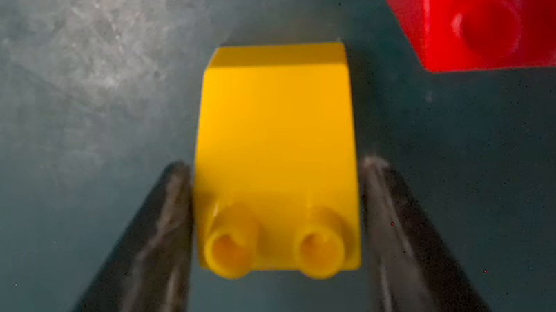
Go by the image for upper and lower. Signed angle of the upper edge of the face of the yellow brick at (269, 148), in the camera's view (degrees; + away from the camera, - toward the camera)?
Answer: 16
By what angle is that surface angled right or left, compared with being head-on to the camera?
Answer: left by 4°
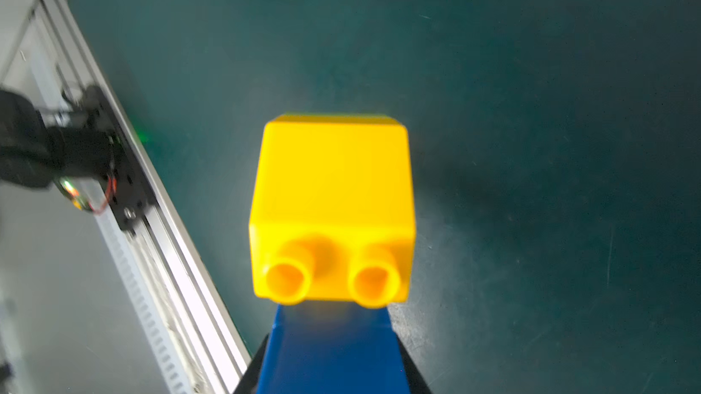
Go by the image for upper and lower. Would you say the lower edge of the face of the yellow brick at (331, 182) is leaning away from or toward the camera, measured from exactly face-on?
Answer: toward the camera
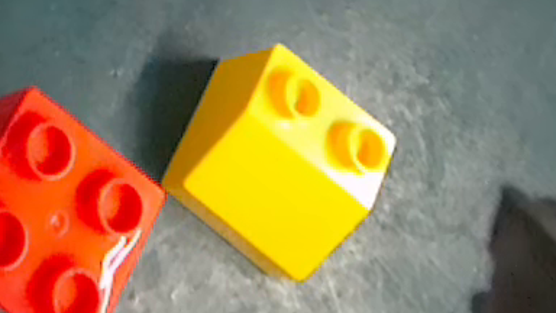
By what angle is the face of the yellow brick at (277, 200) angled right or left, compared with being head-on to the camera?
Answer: left by 5°
